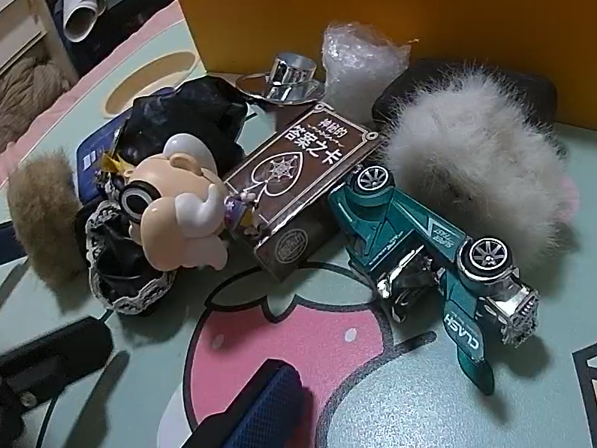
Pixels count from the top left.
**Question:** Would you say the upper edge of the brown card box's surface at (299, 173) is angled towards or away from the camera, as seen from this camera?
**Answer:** away from the camera

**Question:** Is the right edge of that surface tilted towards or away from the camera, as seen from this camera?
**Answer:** towards the camera

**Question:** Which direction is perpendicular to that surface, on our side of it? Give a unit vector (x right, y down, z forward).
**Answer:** [-0.38, -0.57, -0.73]

